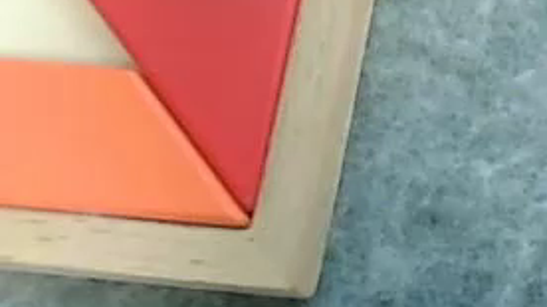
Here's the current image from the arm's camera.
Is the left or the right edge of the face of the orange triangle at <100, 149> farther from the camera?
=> the left edge
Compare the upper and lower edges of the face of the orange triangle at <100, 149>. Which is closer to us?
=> the lower edge
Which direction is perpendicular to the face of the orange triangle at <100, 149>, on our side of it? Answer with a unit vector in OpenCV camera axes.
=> [-0.35, -0.31, -0.89]
